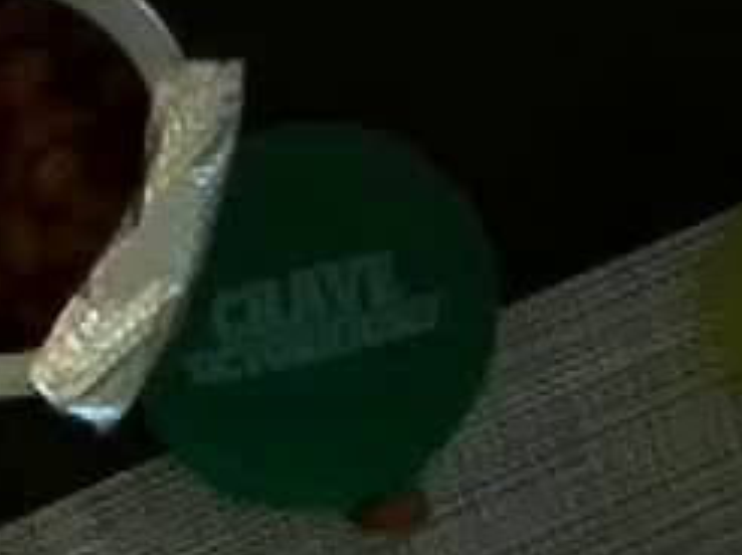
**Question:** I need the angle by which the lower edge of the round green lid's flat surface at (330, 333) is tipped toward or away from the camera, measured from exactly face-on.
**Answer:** away by 12 degrees

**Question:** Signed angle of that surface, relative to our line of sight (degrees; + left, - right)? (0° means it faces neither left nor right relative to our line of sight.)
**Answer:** -16

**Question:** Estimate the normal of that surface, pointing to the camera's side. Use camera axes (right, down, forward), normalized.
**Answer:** (0.29, 0.18, -0.94)

